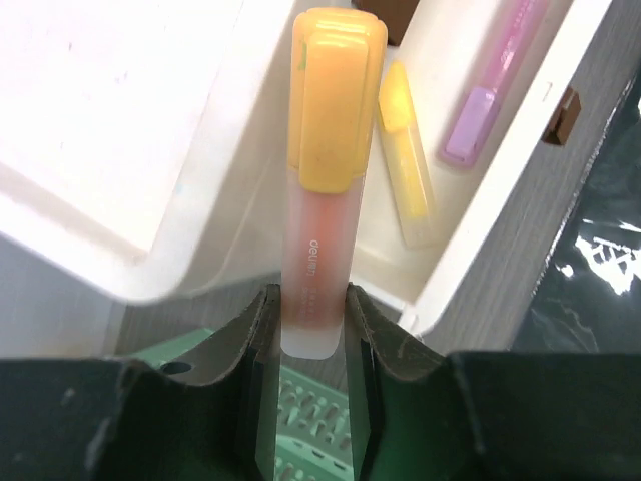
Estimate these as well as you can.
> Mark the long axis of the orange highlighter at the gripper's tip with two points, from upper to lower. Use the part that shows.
(342, 8) and (304, 357)
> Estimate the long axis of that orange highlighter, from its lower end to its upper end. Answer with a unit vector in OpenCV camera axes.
x=0.09, y=-0.84, z=-0.53
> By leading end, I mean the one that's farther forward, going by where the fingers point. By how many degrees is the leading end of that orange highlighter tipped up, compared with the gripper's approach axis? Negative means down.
72
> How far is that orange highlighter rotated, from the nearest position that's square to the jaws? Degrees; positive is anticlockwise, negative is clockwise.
-5
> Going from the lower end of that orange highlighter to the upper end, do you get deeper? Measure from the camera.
No
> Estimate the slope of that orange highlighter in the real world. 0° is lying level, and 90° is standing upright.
25°
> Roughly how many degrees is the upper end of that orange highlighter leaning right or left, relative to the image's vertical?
6° right
